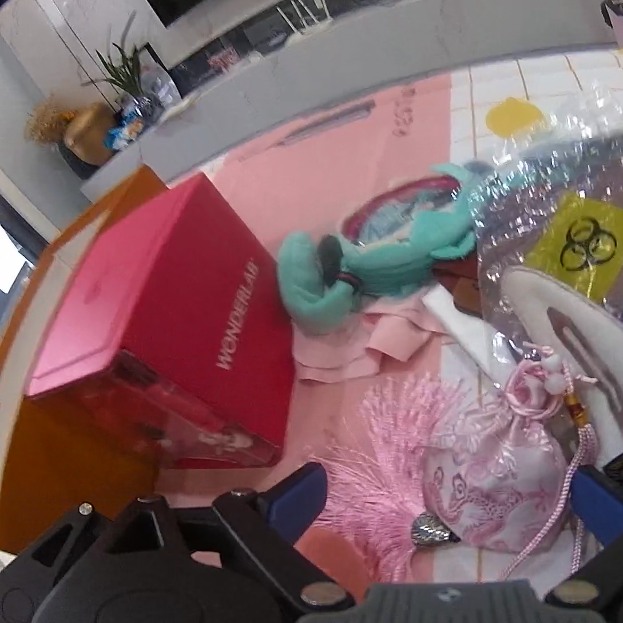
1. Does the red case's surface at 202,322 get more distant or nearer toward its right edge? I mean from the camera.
more distant
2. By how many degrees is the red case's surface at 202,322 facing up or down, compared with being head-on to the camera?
up by 13°
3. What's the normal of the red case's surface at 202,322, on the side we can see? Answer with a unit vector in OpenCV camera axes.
[0.84, -0.17, -0.52]
